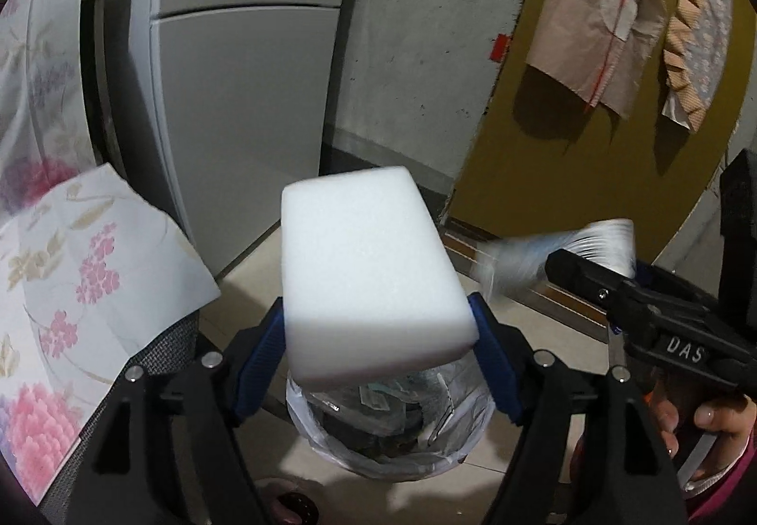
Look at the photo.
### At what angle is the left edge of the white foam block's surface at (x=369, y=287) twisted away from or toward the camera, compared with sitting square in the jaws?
2° away

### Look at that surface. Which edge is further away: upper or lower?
upper

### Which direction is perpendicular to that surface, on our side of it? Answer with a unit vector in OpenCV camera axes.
[-0.02, -0.52, -0.85]

